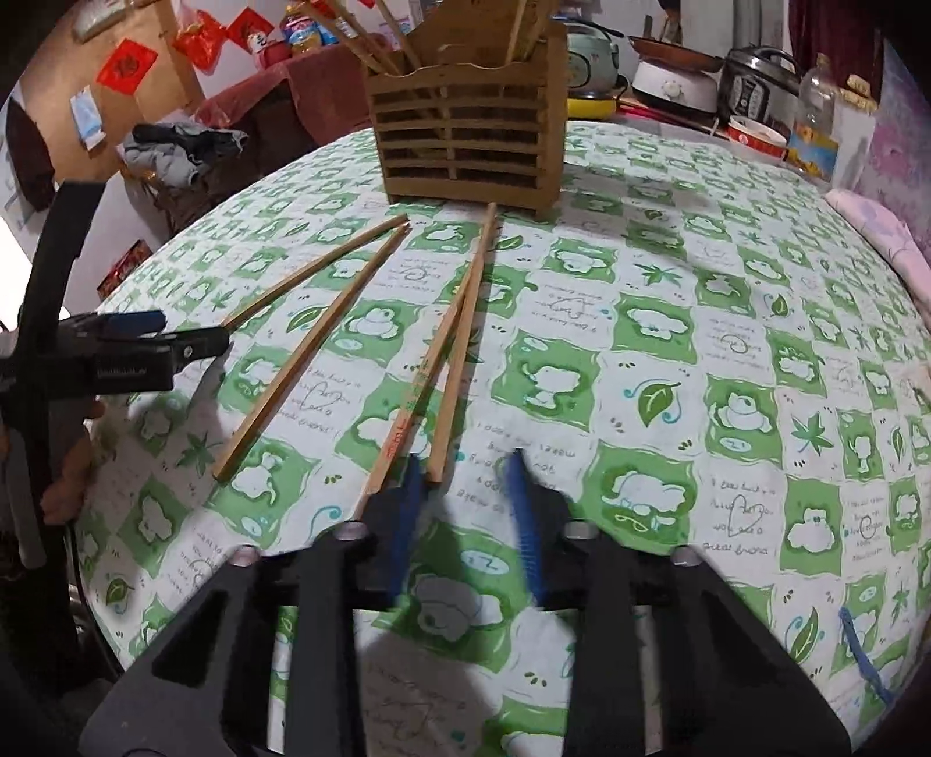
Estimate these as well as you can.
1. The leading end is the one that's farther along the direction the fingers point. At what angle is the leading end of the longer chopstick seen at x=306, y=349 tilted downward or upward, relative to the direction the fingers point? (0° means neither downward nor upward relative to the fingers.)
Up by 38°
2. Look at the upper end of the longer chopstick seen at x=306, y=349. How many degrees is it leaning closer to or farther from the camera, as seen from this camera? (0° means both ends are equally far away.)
Farther by 31°
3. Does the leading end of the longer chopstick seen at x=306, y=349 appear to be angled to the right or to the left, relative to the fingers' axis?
Right
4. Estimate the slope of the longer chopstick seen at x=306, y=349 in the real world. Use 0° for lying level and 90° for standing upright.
1°
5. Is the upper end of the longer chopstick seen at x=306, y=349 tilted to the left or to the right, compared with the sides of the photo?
Right
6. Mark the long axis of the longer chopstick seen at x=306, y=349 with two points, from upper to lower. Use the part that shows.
x=408, y=226 and x=219, y=482
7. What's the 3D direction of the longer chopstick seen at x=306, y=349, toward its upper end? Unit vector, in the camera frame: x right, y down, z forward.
x=0.32, y=-0.76, z=0.57
